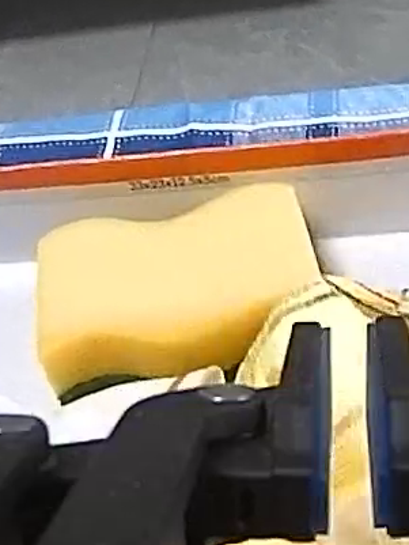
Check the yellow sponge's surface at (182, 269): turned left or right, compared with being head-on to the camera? Left
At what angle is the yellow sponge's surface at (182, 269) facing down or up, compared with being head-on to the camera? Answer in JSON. {"direction": "up", "degrees": 47}
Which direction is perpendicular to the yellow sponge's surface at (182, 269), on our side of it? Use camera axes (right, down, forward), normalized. [-0.19, -0.72, -0.67]
